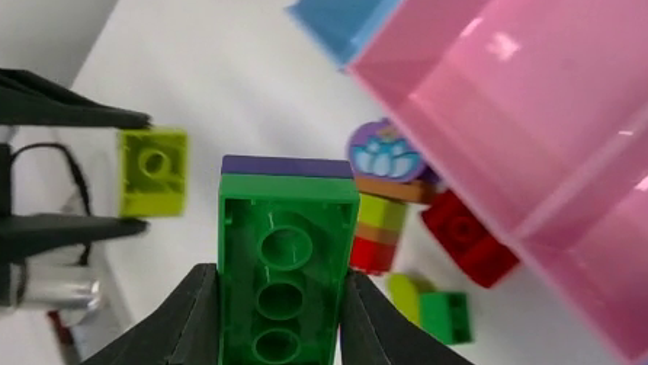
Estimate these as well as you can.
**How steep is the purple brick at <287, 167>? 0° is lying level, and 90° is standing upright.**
45 degrees

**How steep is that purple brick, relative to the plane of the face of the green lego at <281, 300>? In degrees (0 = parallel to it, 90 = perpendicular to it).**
1 degree

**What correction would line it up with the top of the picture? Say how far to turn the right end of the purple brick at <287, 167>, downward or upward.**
turn it 2 degrees upward

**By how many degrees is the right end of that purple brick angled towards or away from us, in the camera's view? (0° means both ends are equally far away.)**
3 degrees away from us

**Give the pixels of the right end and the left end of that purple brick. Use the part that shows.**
<352, 170> and <221, 164>

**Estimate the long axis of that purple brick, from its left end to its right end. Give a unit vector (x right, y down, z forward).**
(0.99, 0.04, 0.12)

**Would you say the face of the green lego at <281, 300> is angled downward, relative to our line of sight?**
yes

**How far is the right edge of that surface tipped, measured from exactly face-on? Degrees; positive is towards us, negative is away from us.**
-3

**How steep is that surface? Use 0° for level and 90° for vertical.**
55 degrees

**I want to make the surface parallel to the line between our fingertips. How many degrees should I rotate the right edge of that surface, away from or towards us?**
turn it 3 degrees towards us

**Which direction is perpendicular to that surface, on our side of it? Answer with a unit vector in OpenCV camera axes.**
(0.11, 0.37, -0.92)

